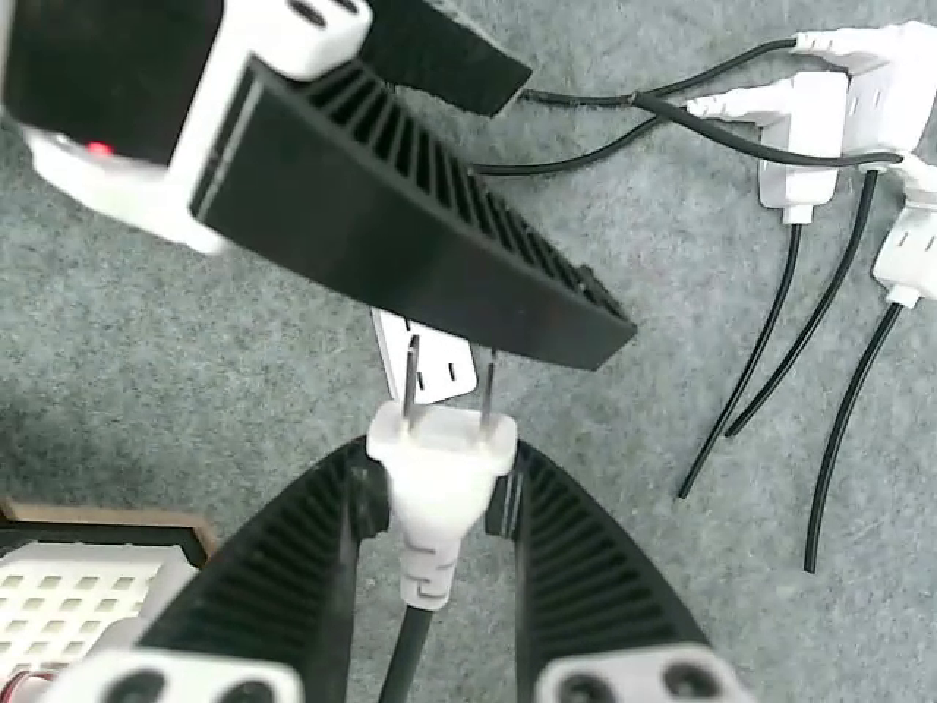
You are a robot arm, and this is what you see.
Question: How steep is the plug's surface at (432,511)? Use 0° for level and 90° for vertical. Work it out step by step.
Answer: Normal (right, down, forward): [-0.09, 0.48, -0.87]
Up: [0.25, 0.13, -0.96]
Result: 28°

